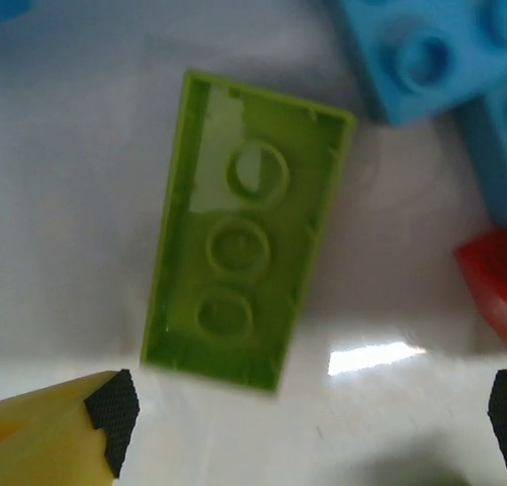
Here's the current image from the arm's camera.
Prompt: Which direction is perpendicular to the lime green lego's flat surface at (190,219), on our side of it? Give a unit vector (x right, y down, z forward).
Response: (-0.12, 0.28, -0.95)

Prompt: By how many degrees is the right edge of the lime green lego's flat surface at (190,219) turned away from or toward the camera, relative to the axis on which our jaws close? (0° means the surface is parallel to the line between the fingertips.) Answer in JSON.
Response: {"direction": "away", "degrees": 1}

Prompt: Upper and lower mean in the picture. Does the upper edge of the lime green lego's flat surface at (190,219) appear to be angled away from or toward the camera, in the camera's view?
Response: toward

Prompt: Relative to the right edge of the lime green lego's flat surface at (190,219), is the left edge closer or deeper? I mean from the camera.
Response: deeper

